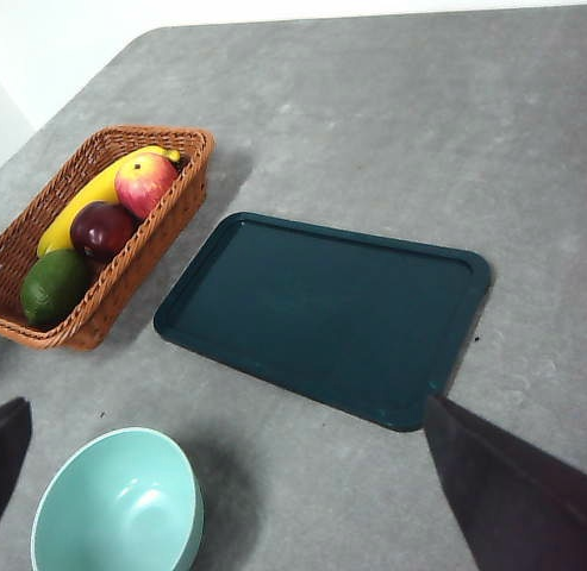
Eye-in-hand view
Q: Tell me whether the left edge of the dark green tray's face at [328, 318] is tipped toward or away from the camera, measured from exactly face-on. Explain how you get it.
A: Normal (right, down, forward): x=-0.26, y=-0.61, z=-0.75
Result: Away
